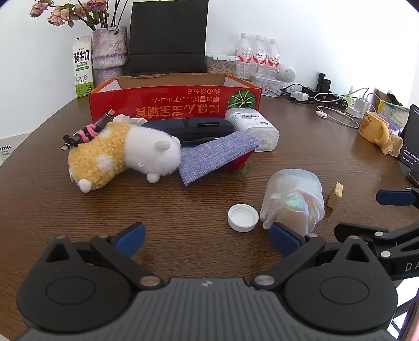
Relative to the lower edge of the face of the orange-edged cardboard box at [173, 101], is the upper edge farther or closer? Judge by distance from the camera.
Closer
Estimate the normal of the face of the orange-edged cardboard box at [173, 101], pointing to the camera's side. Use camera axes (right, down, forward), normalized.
[0.24, 0.60, -0.77]
